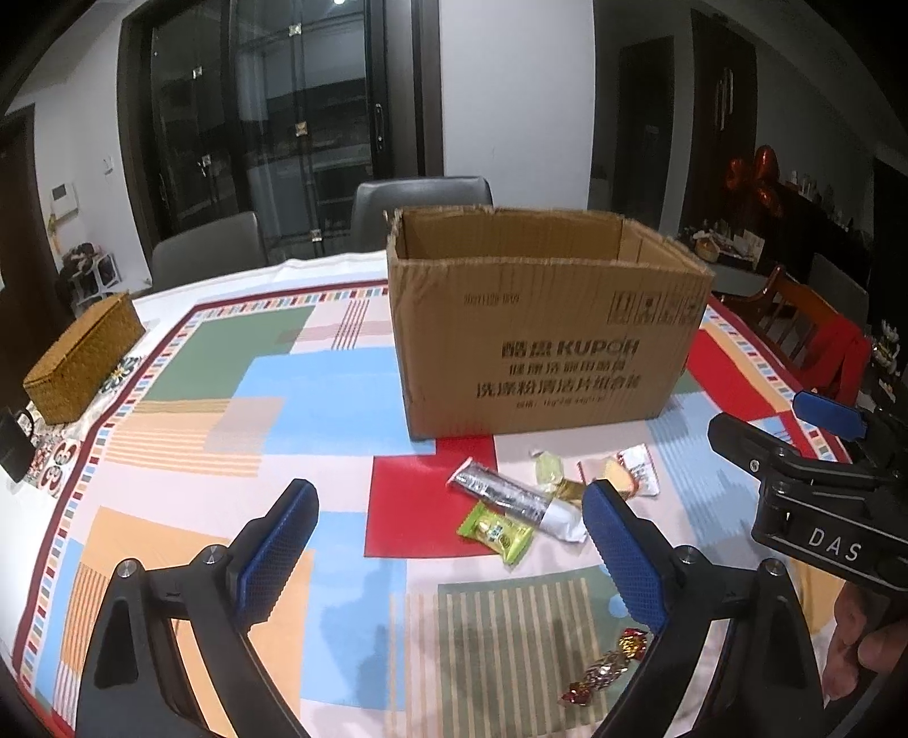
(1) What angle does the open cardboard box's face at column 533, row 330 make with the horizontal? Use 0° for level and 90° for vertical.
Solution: 89°.
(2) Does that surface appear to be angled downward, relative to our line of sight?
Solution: Yes.
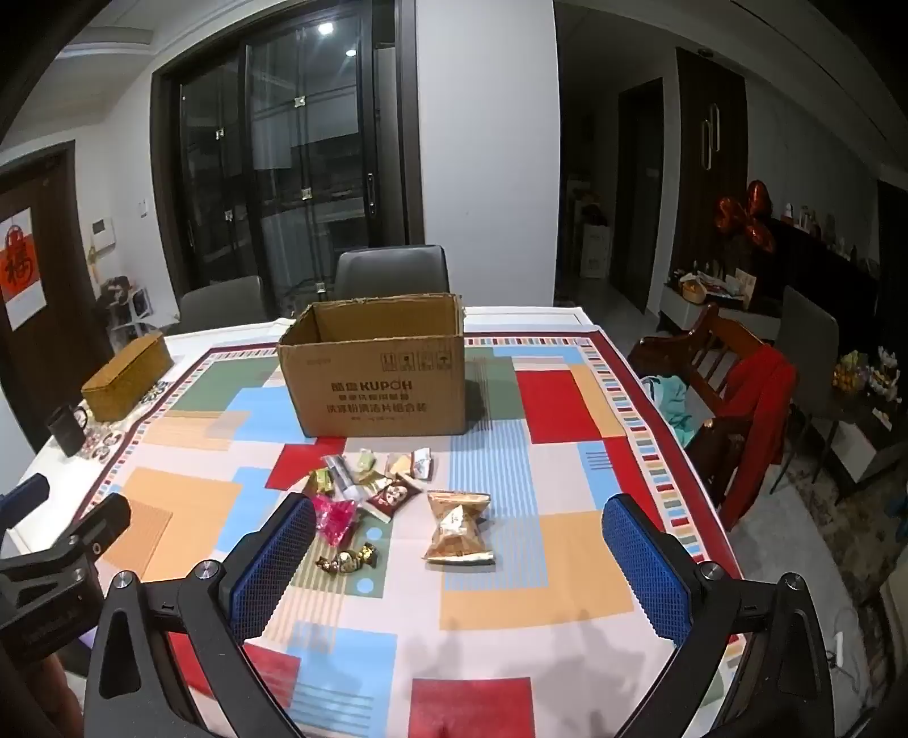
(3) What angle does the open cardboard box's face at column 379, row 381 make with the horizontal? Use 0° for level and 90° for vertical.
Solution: 89°.
